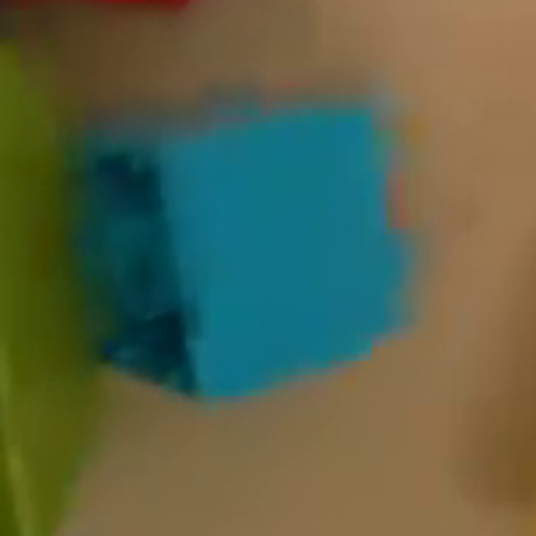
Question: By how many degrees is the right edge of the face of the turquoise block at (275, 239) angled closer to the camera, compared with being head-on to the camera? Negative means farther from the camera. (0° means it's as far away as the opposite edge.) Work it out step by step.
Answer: Normal (right, down, forward): [0.41, 0.14, -0.90]
Result: -25

